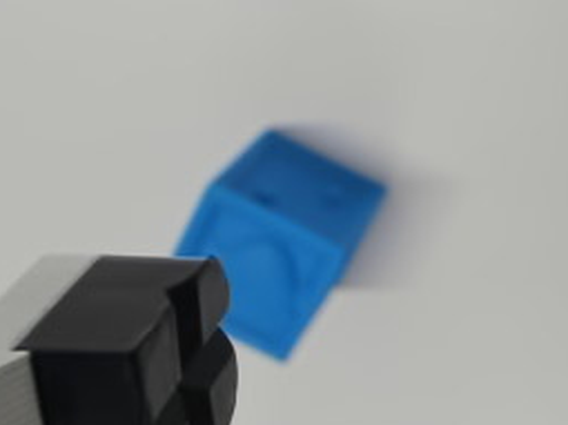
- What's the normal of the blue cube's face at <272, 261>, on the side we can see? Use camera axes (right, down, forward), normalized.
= (-0.35, 0.39, -0.85)
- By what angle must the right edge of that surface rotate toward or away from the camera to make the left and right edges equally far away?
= Turn it away from the camera by 23°.
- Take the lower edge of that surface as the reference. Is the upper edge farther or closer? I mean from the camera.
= Closer.
